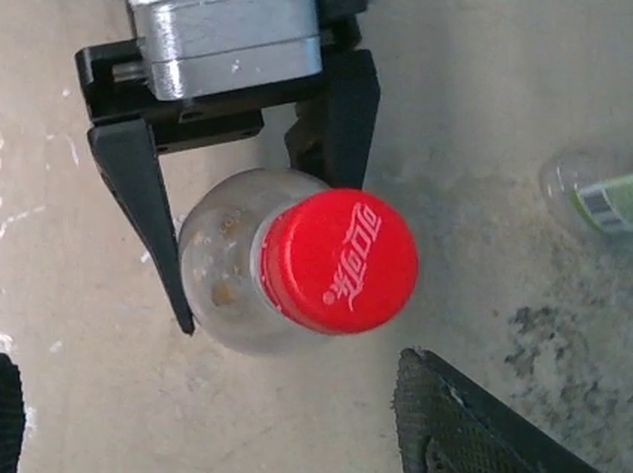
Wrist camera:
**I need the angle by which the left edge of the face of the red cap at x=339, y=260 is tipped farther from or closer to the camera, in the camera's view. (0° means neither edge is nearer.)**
26° closer

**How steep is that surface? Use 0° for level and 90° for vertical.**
9°

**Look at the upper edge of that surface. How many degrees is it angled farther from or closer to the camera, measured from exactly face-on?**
2° closer

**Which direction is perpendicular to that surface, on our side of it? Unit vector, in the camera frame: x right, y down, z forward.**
x=0.40, y=0.00, z=-0.92

